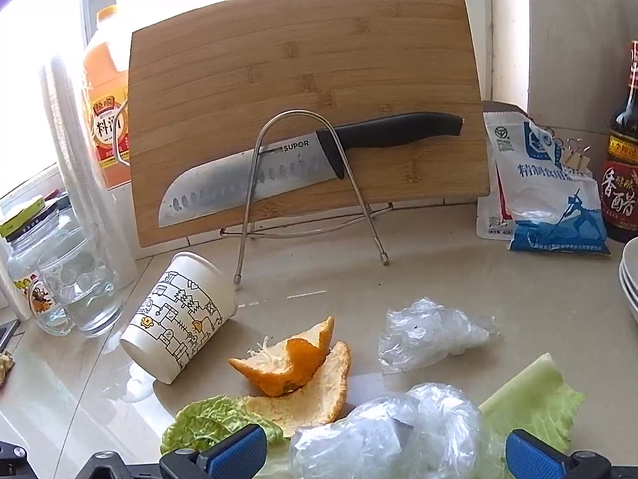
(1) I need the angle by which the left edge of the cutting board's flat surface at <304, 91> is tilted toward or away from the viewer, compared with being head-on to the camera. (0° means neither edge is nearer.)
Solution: away by 5 deg
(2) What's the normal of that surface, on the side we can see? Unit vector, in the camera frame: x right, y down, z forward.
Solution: [-0.05, 0.07, -1.00]
